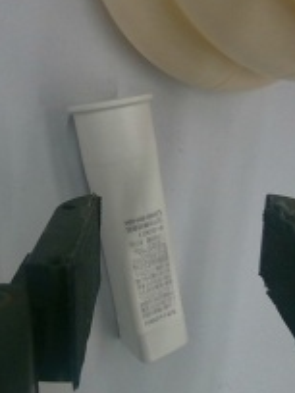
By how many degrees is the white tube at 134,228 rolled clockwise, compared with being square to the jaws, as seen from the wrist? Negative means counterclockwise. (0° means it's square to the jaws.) -8
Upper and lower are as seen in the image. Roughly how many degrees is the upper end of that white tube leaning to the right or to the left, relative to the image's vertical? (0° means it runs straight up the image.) 8 degrees to the left
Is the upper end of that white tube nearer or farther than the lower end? Nearer
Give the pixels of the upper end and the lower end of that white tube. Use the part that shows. 115,100 and 153,360
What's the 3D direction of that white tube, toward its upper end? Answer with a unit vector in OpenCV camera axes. (-0.13, -0.95, -0.28)
